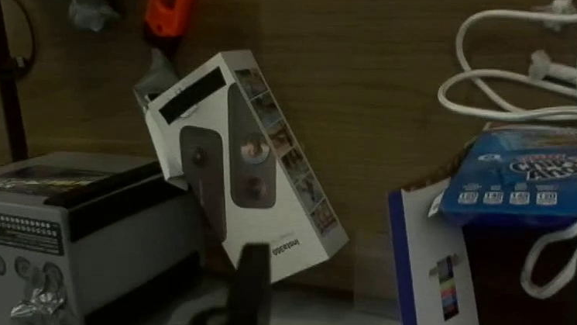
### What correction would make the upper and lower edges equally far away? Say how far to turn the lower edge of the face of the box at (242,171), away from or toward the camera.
turn it toward the camera by 14°

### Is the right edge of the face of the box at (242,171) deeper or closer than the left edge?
closer

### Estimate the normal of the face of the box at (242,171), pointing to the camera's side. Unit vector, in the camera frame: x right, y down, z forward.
[-0.42, 0.20, -0.88]

